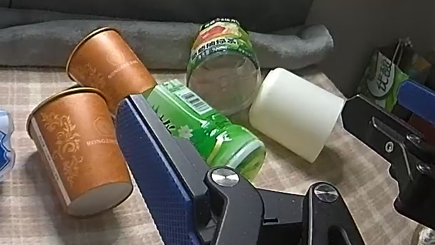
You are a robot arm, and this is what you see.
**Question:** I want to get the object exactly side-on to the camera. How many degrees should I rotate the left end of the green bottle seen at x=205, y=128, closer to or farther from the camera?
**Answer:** Turn it 27° closer to the camera

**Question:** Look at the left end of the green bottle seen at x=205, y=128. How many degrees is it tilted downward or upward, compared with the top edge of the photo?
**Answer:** 37° upward

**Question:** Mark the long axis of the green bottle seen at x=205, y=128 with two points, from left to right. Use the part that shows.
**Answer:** x=150, y=87 and x=260, y=170

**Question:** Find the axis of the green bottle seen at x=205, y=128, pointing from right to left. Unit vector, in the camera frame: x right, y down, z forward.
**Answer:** [-0.74, -0.52, 0.42]

